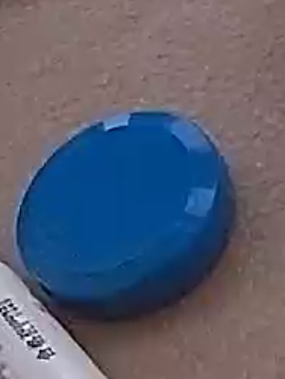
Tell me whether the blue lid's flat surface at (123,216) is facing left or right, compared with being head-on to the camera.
Left
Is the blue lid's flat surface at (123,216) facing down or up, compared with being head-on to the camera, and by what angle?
Up by 33°
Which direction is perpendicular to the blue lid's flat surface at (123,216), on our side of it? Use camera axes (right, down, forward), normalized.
[-0.39, -0.52, -0.76]
